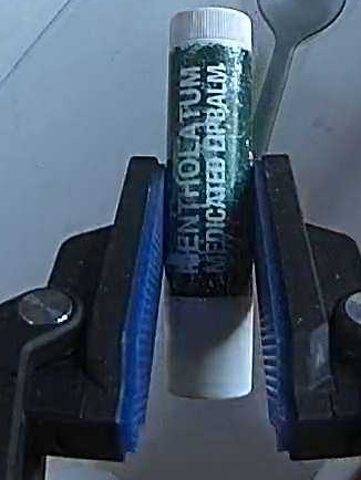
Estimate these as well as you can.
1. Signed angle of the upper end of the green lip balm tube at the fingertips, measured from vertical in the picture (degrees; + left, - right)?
0
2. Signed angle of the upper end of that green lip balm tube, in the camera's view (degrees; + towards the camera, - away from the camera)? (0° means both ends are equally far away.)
-5
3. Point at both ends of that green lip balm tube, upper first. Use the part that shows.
(209, 7) and (211, 398)
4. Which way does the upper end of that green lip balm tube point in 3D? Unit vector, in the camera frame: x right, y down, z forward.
[0.01, -1.00, 0.03]
